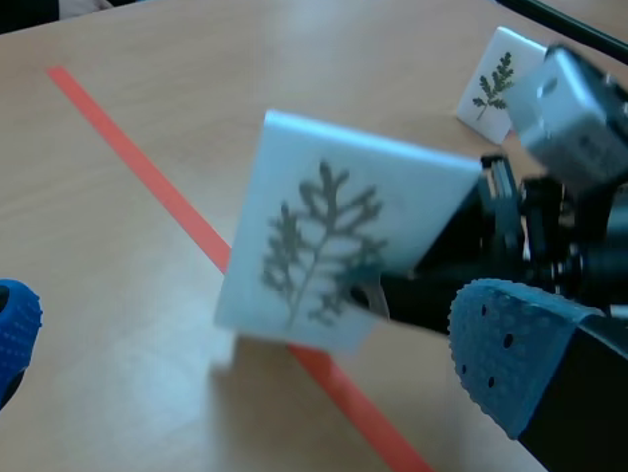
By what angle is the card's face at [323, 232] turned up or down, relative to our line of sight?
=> 41° down
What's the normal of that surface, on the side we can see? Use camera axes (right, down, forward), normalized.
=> [-0.06, 0.67, -0.74]
